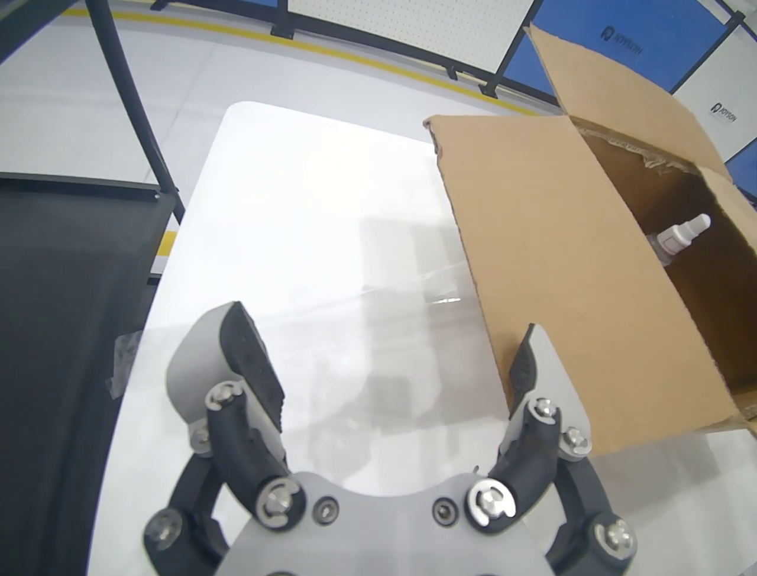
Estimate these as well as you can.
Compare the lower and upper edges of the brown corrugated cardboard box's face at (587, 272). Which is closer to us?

the lower edge

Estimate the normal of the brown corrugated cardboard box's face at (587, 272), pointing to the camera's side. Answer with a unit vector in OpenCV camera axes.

(0.06, -0.47, -0.88)

